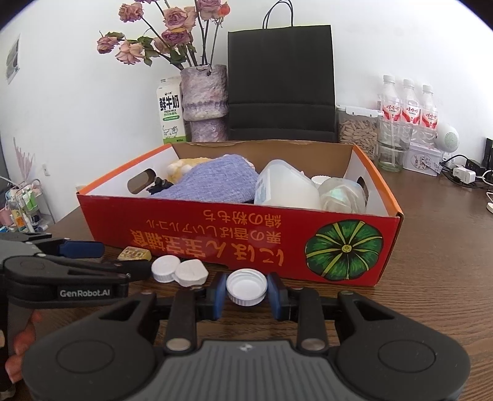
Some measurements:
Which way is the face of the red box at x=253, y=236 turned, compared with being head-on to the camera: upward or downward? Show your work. Normal (right, down, forward): [-0.27, 0.48, -0.84]
Result: downward
